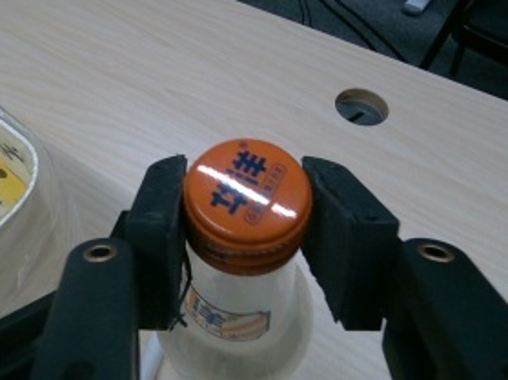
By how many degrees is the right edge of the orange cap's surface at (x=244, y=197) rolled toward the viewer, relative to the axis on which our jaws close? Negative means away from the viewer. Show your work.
Normal (right, down, forward): (0.11, -0.58, -0.81)
Line between the fingertips: (0.99, 0.00, 0.12)
Result: -1

